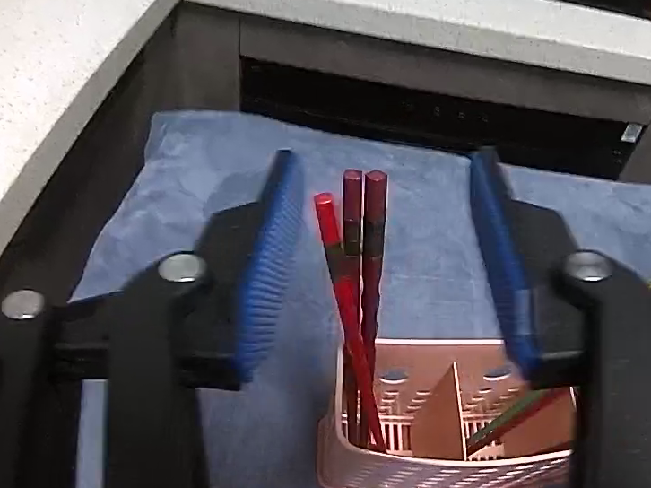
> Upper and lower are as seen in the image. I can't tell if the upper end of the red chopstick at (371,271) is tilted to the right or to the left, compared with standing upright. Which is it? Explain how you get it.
Ends: upper (376,170); lower (367,370)
Axis, lower to upper (right, down, forward): x=0.00, y=-0.80, z=-0.60
Up: x=0.09, y=-0.55, z=-0.83
Result: to the left
